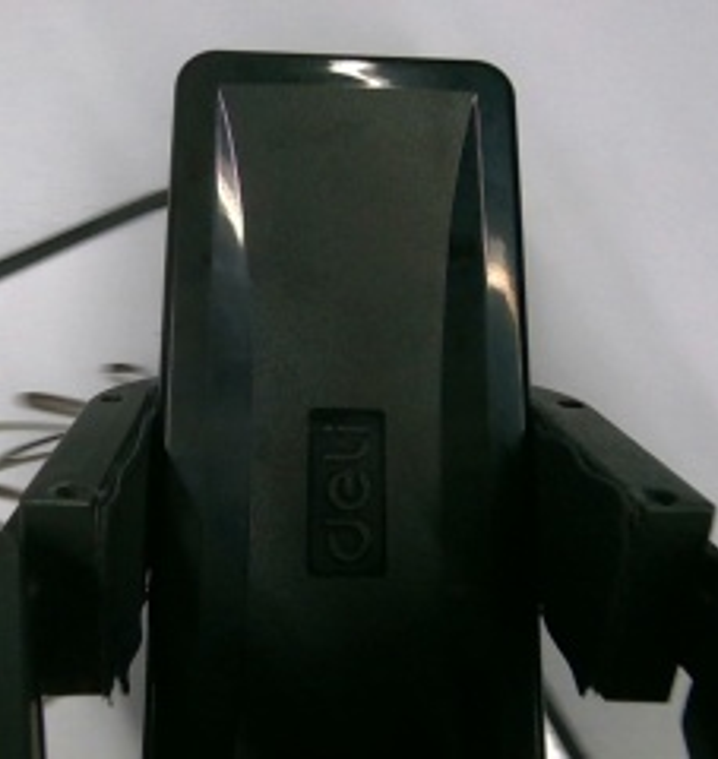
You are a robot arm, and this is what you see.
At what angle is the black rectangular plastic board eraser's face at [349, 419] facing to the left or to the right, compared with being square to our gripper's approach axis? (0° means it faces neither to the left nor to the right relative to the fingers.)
To the right by 1°.

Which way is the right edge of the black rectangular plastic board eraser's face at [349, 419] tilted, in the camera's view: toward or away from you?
Away from me.

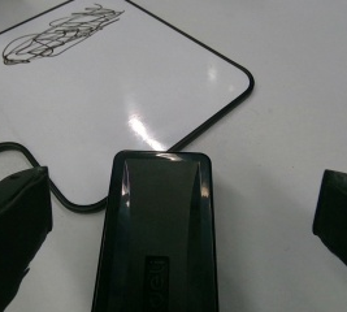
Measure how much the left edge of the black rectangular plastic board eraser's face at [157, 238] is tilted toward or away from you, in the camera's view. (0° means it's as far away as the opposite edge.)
Away from me by 3°.

